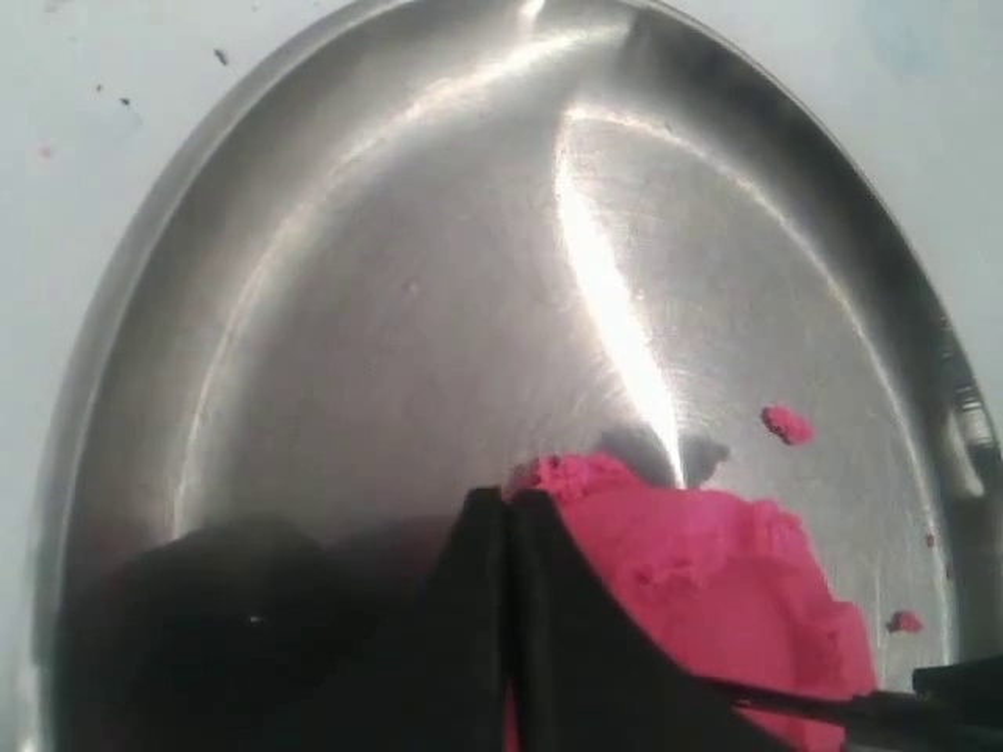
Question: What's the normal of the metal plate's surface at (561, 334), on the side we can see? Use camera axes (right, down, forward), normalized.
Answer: (0.57, -0.21, -0.79)

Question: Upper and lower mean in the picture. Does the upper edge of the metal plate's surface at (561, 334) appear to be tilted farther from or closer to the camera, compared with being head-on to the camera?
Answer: farther

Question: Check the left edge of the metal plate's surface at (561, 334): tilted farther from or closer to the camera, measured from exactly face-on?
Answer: closer

